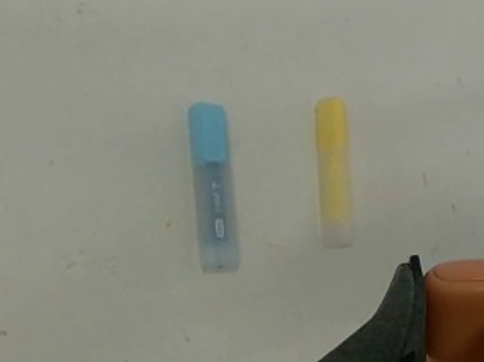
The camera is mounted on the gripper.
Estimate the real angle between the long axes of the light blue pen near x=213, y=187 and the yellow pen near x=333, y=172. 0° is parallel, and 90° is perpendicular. 3 degrees.
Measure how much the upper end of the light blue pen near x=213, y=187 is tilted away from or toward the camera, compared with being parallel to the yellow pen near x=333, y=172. 0 degrees.
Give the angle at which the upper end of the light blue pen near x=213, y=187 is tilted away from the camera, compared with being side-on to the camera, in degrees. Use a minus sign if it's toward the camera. 13
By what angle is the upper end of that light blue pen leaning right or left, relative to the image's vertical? Left by 5 degrees.
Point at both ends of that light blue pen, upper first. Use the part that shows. x=205, y=102 and x=220, y=272
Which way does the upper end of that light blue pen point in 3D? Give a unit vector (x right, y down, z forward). [-0.08, -0.97, 0.23]
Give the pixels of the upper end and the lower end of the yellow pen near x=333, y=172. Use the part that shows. x=329, y=97 and x=337, y=246
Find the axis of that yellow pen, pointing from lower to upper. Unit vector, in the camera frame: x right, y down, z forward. [-0.02, -0.97, 0.23]
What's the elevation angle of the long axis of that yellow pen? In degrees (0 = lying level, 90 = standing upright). 4 degrees.
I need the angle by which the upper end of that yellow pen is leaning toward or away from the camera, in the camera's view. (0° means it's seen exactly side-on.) Away by 14 degrees.
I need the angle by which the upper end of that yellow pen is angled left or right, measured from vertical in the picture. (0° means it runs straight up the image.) Left by 3 degrees.
